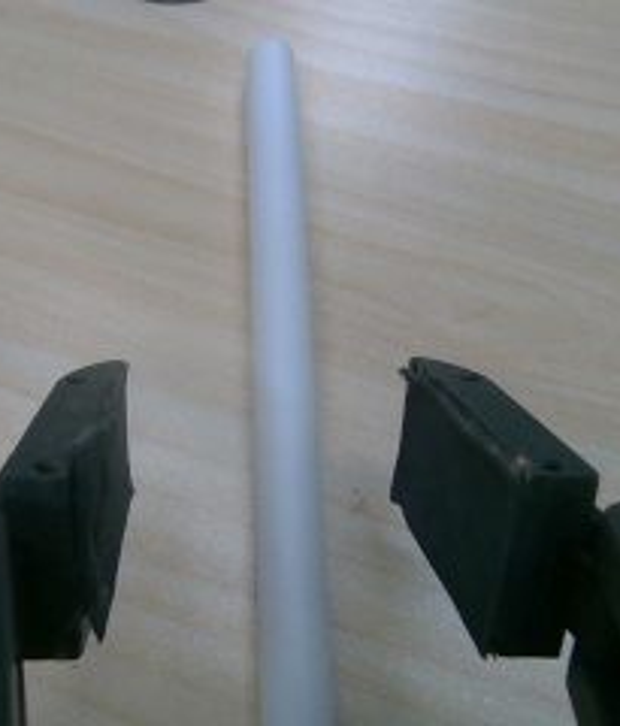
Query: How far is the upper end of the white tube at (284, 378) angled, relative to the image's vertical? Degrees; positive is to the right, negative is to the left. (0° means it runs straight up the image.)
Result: -3
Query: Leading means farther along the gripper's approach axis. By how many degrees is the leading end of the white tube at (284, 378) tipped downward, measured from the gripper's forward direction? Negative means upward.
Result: -48
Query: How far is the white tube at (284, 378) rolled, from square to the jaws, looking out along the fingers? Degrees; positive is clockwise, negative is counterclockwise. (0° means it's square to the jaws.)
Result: 0
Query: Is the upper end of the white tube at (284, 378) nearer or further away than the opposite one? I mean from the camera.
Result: Further away
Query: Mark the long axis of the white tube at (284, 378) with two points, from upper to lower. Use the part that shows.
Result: (268, 40) and (300, 725)
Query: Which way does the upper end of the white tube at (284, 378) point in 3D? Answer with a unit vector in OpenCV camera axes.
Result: (-0.06, -0.92, 0.40)
